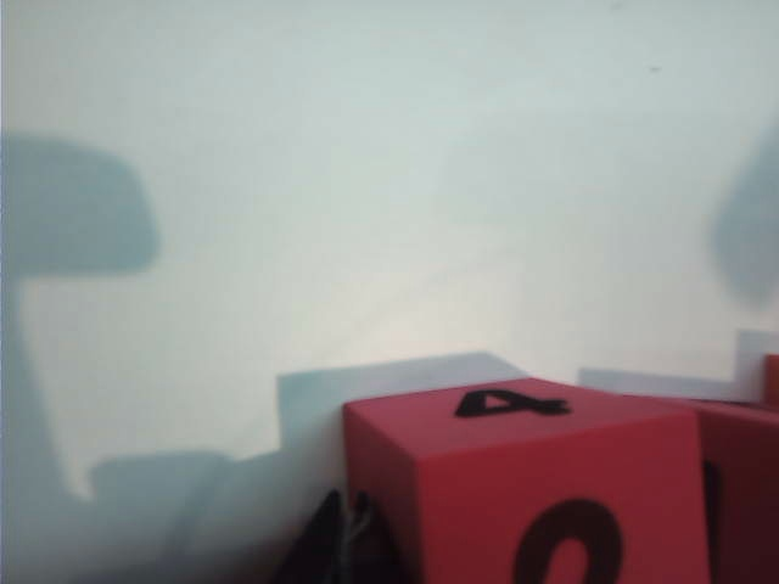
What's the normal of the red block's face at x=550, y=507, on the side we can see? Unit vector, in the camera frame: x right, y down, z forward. (0.31, -0.04, -0.95)
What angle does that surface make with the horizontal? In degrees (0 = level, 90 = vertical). 2 degrees
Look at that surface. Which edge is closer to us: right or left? left
